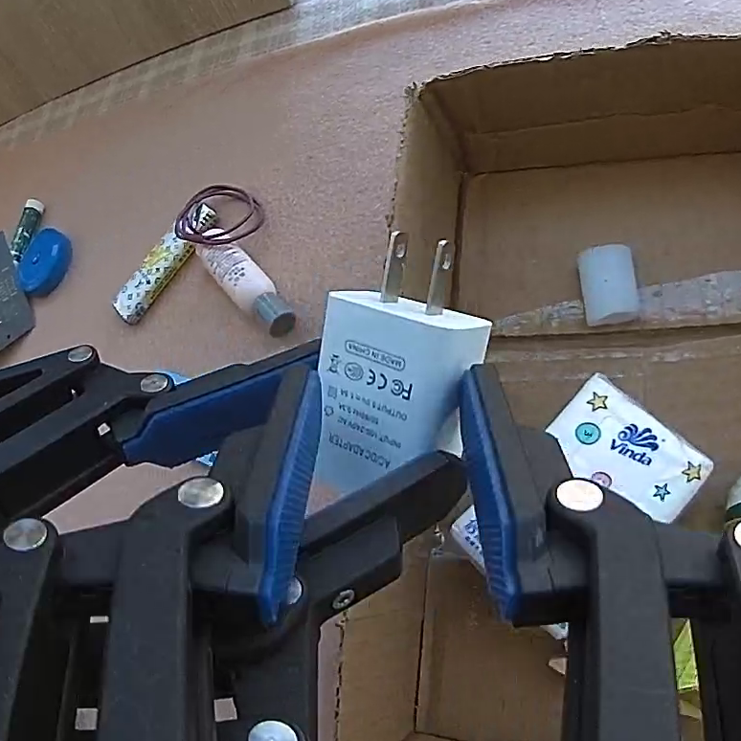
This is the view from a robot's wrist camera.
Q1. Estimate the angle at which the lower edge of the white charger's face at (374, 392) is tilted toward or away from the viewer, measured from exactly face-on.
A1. 10° away from the viewer

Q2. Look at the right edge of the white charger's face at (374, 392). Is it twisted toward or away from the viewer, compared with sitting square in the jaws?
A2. Toward the viewer

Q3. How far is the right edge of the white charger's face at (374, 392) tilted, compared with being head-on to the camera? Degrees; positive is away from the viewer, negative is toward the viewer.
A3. -34

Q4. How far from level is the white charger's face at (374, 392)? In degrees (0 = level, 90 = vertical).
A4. 25°

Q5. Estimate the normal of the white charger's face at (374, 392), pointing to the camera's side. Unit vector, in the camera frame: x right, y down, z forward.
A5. x=-0.56, y=0.11, z=-0.82

